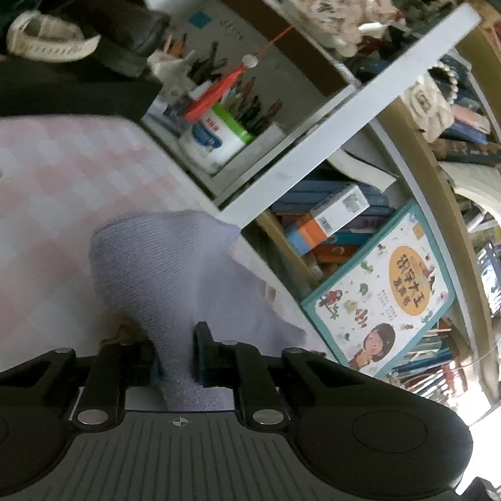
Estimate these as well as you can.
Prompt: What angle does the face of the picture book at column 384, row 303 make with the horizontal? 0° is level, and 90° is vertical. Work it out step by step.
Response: Normal (right, down, forward): x=0.16, y=0.10, z=-0.98
Up: x=0.77, y=-0.57, z=-0.29
Result: 69 degrees

